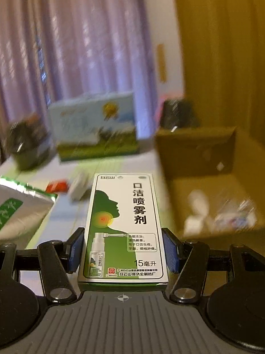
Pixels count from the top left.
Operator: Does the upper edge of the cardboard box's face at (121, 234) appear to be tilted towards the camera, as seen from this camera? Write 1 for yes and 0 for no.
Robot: 0
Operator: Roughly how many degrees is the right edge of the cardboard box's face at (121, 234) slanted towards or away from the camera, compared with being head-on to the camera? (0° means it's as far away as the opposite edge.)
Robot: 2 deg towards the camera
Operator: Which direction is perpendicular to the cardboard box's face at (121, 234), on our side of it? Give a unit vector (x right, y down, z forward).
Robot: [0.00, -0.81, -0.59]
